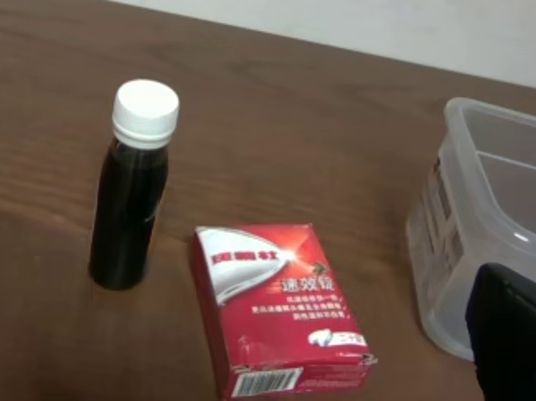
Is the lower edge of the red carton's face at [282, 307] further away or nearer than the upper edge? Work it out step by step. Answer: Normal (right, down, forward): (0.21, -0.70, -0.68)
Result: nearer
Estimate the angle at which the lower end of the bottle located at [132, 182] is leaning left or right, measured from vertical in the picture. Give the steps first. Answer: Ends: lower [112, 289]; upper [151, 81]
Result: left by 11°
